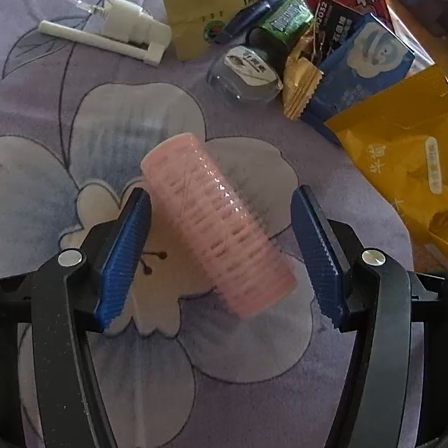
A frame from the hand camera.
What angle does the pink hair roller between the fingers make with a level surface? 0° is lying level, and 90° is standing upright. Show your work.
Ends: upper (164, 141); lower (269, 307)
Axis, lower to upper (right, down, forward): x=-0.53, y=-0.85, z=-0.03
Up: x=0.34, y=-0.27, z=-0.90
Result: 4°
